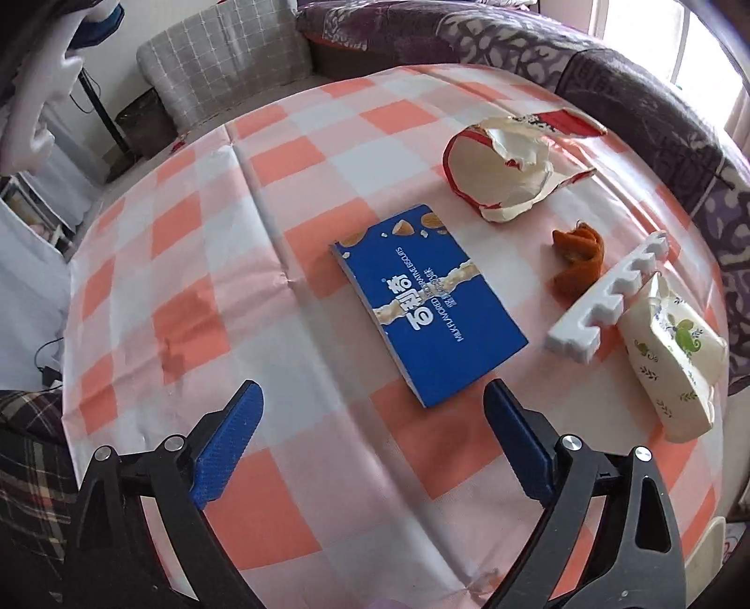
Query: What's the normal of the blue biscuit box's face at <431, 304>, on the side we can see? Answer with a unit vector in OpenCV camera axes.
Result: (-0.16, -0.39, -0.91)
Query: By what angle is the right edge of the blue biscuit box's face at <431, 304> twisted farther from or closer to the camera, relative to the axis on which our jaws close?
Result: 9° closer to the camera
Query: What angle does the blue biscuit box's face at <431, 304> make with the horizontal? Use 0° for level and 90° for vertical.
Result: 5°
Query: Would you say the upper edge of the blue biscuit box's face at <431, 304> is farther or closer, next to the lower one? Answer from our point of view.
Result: farther
